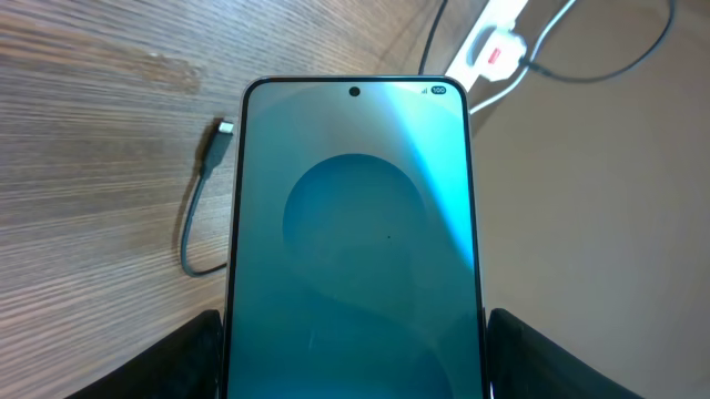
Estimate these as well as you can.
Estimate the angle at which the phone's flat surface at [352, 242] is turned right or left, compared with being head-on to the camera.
right by 1°
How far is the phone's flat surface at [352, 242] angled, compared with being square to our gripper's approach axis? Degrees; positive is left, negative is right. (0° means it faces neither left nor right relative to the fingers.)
-2
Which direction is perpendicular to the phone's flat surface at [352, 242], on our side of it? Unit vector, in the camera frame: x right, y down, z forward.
(0.03, -0.16, -0.99)
